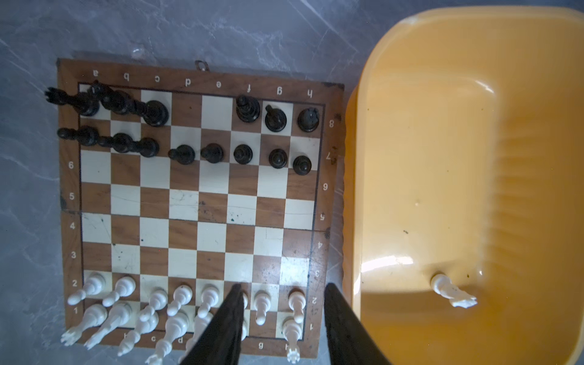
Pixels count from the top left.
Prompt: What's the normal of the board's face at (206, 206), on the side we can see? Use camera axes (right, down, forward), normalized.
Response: x=0.04, y=0.12, z=-0.99

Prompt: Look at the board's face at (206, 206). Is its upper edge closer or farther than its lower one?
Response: closer

